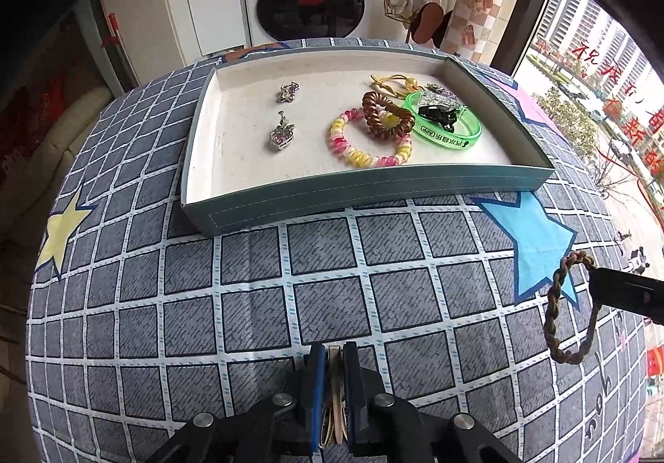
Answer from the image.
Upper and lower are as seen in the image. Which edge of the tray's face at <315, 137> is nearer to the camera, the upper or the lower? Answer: Lower.
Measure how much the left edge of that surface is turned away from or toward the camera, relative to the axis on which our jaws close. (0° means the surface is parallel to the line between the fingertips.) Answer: Toward by 1 degree.
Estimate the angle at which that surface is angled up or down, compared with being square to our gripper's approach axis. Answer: Up by 34 degrees.
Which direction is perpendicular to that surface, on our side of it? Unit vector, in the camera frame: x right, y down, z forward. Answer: [0.02, -0.50, -0.87]
